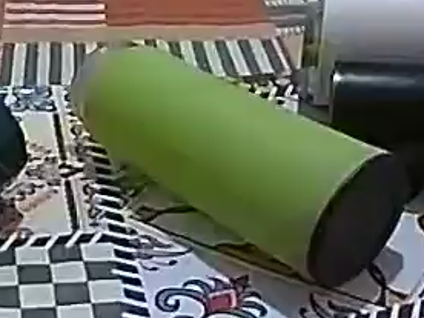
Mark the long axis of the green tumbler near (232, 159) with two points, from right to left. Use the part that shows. (385, 242) and (82, 68)
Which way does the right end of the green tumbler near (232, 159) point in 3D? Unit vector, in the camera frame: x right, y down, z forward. (0.68, 0.43, -0.59)
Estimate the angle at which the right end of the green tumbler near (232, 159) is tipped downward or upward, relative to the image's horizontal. down by 30 degrees
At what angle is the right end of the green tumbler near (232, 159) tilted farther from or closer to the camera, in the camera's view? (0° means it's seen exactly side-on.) closer by 37 degrees
